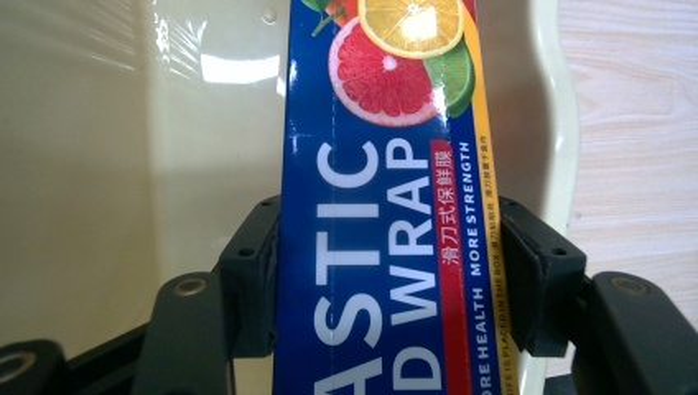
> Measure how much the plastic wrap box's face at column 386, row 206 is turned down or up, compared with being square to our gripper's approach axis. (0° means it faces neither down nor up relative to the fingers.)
up by 28 degrees
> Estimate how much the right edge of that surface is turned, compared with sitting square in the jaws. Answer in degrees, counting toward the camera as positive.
-2
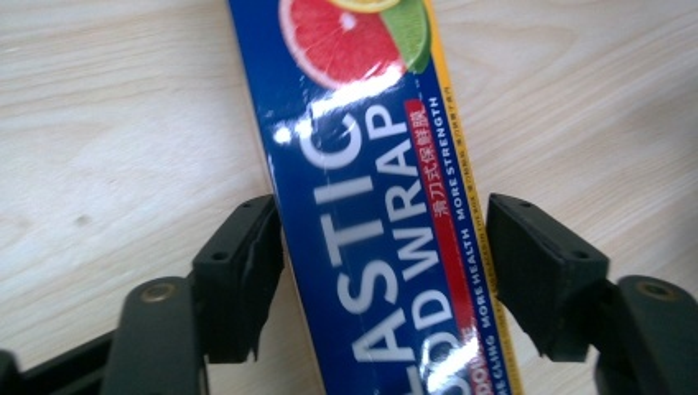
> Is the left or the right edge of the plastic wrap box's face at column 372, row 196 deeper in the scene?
right
